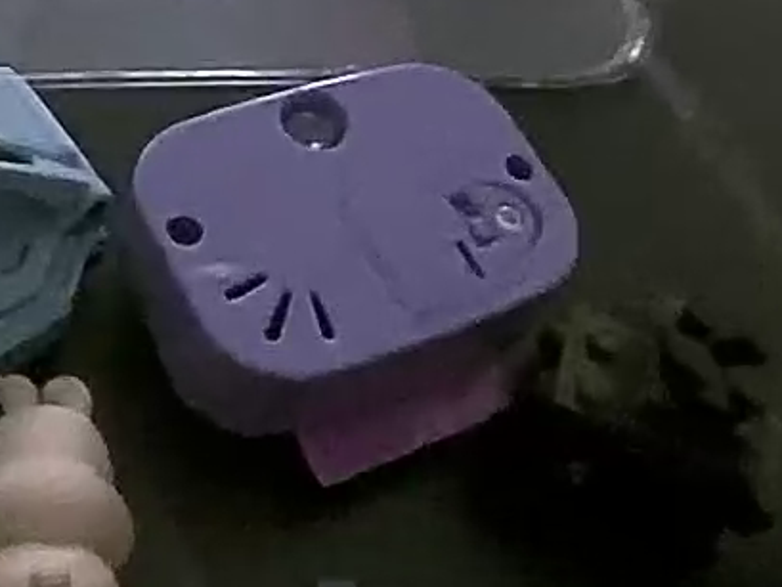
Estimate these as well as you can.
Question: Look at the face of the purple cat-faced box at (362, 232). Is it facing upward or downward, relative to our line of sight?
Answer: upward

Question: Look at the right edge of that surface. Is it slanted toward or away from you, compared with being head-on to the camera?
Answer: away from me

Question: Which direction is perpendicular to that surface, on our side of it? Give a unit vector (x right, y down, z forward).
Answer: (0.32, -0.50, -0.80)

